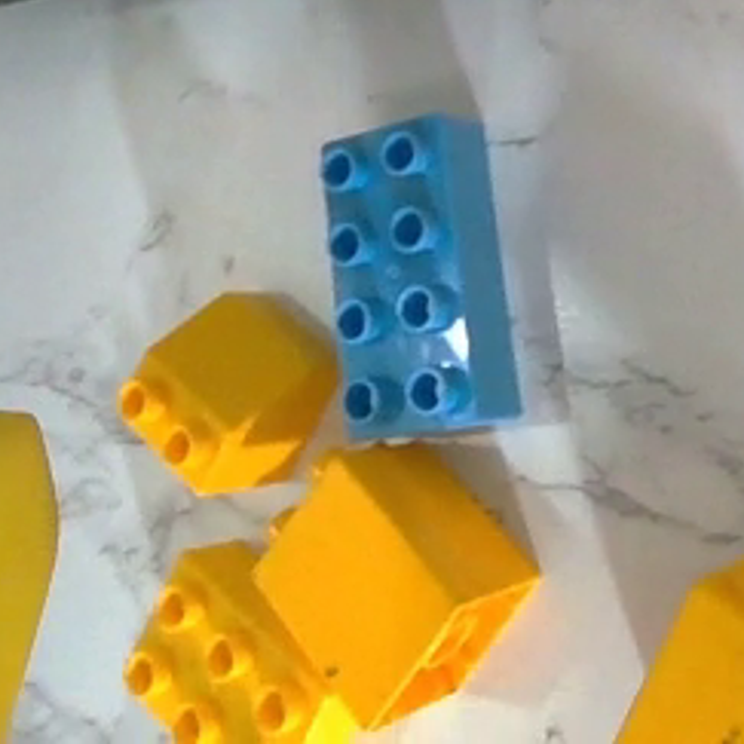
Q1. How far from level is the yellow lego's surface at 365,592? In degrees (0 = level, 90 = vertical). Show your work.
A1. Normal (right, down, forward): (-0.57, 0.02, -0.82)
Up: (-0.58, 0.02, -0.82)
Result: 1 deg

